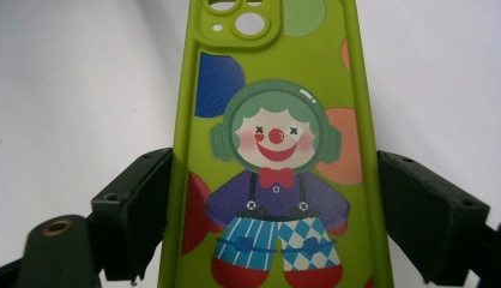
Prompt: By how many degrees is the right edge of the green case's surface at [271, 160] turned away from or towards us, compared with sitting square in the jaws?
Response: 2 degrees towards

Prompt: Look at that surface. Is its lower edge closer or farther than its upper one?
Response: closer

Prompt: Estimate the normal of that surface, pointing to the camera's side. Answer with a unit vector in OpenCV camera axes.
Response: [-0.01, -0.29, -0.96]

